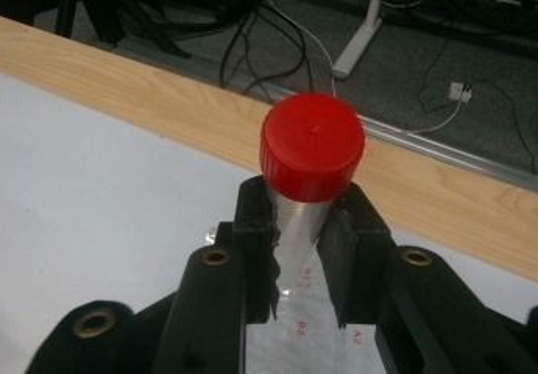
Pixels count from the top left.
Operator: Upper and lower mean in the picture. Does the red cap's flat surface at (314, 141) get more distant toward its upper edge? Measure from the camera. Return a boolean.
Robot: True
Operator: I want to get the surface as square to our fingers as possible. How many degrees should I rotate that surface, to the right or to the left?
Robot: Turn it to the left by 1 degree.
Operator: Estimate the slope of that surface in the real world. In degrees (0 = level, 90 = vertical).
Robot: 7 degrees.
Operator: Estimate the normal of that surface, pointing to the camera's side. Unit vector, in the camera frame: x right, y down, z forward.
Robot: x=0.03, y=-0.46, z=-0.89
